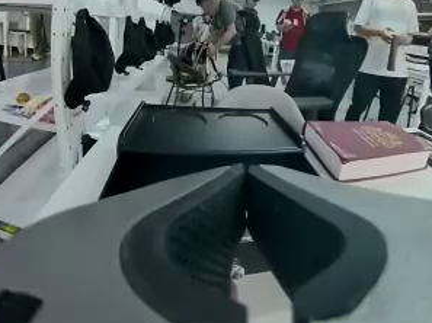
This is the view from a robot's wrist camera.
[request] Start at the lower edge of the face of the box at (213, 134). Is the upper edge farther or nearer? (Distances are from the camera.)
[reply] farther
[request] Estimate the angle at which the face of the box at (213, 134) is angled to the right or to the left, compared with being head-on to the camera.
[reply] right by 8°
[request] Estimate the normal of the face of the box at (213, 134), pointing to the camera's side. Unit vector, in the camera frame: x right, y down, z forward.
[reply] [0.07, -0.79, -0.61]
